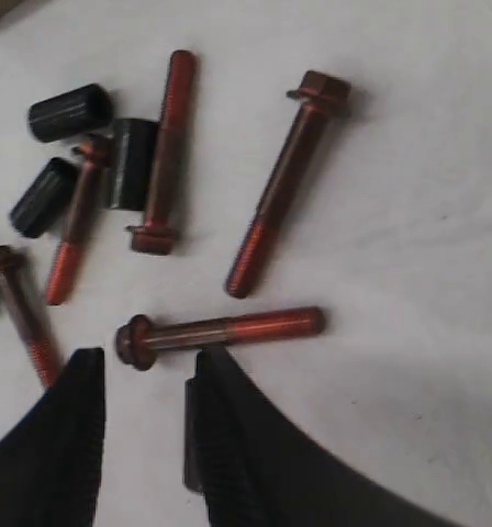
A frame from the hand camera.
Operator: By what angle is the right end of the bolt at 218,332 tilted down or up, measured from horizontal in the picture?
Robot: 7 degrees up.
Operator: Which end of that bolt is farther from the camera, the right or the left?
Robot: The left end.
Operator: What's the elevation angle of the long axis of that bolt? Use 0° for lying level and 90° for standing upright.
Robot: 1 degree.
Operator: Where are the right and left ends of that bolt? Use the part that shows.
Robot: 327,320 and 114,345
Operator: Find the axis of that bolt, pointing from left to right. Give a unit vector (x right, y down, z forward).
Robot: (0.89, -0.18, -0.41)
